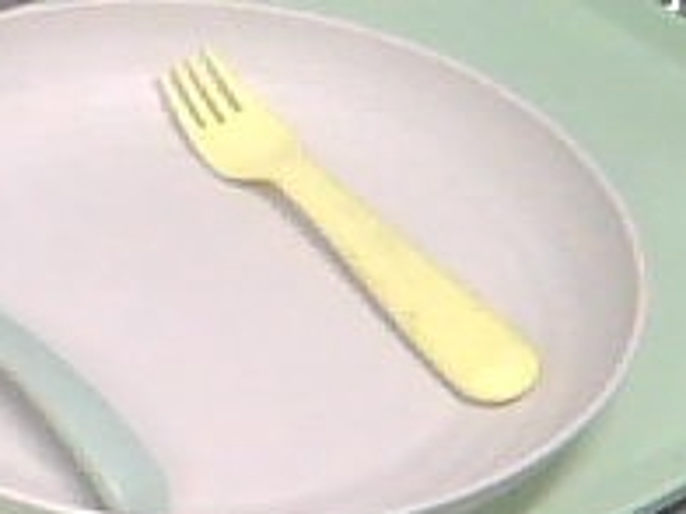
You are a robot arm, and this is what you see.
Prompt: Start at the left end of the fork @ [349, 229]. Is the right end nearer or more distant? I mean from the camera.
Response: Nearer

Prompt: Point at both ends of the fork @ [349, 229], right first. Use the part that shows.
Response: [525, 391] and [173, 65]

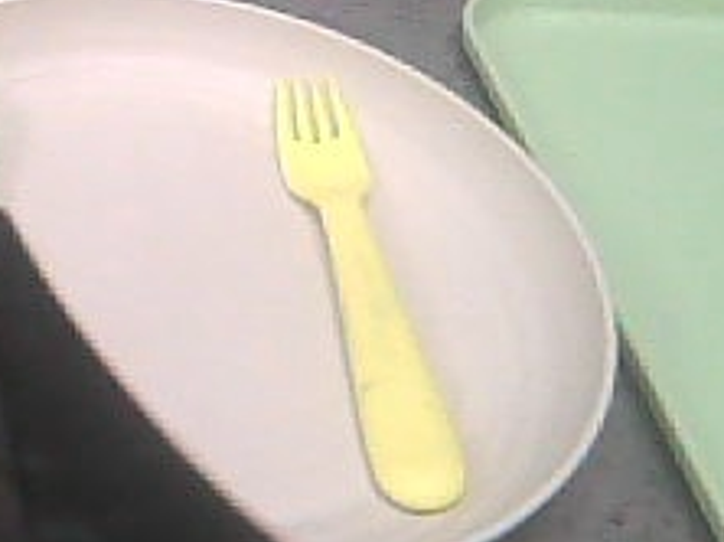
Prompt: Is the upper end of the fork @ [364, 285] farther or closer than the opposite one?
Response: Farther

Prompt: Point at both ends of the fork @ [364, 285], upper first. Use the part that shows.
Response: [300, 77] and [433, 510]

